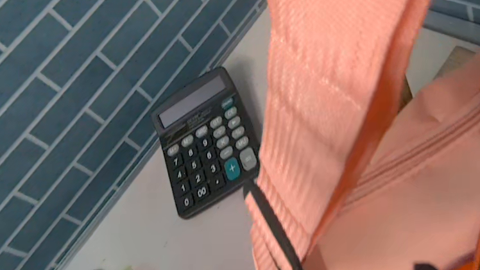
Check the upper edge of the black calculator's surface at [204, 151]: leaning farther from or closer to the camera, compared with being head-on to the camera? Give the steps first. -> Normal (right, down, forward): x=-0.41, y=-0.30, z=-0.86
Result: farther from the camera
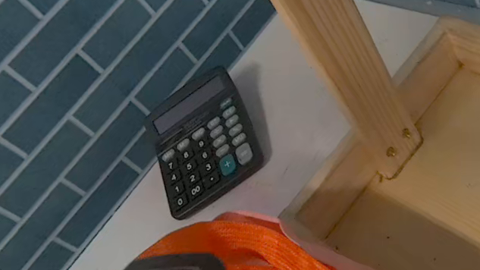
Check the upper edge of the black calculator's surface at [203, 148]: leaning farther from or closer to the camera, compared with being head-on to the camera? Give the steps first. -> Normal (right, down, forward): x=-0.52, y=-0.45, z=-0.72
Result: farther from the camera
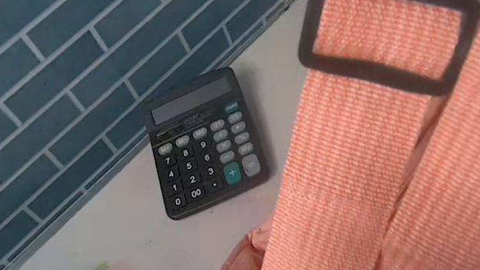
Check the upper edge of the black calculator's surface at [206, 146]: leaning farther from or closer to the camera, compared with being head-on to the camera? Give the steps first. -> Normal (right, down, forward): x=-0.24, y=-0.46, z=-0.86
Result: farther from the camera
